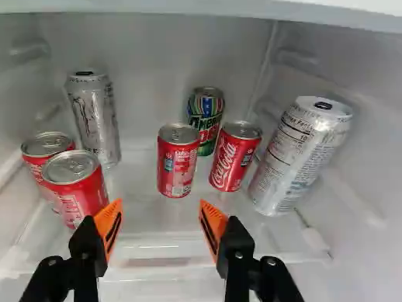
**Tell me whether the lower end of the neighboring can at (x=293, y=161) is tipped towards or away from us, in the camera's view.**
Away

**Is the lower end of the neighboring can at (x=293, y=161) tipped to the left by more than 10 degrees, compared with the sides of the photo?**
Yep

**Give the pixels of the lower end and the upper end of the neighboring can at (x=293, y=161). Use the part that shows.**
(x=261, y=213) and (x=331, y=99)

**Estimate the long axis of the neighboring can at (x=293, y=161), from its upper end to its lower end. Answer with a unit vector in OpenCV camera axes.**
[-0.18, 0.84, 0.51]

